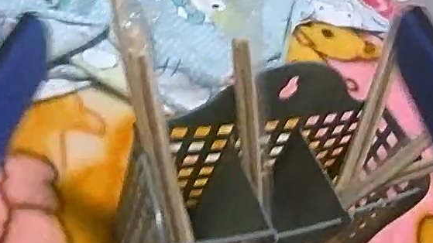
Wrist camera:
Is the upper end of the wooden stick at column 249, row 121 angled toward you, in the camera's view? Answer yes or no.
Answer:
yes
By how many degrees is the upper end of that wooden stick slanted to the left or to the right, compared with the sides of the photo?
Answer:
left by 7 degrees
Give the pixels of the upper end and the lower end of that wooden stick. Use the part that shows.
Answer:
column 239, row 38 and column 258, row 203
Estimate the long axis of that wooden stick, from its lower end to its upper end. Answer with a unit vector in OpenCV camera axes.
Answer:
x=-0.12, y=-0.82, z=-0.55
